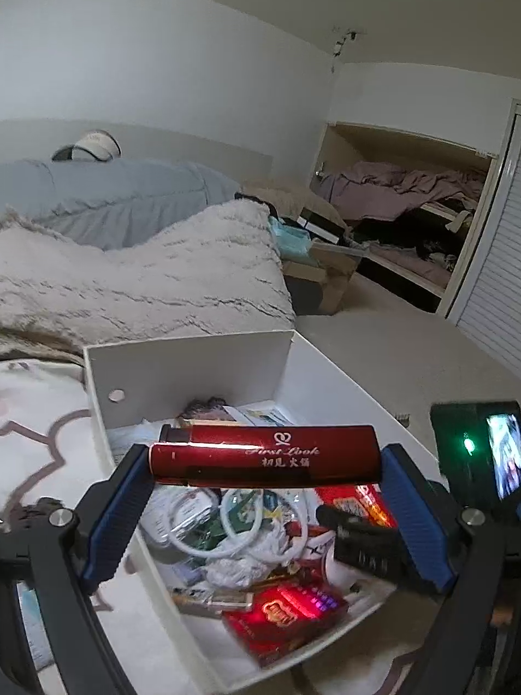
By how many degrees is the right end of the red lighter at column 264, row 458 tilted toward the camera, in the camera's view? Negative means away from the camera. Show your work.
Ends: right column 381, row 454; left column 147, row 454
Axis, left to right (right, down, forward): [1.00, 0.02, 0.03]
Result: -3
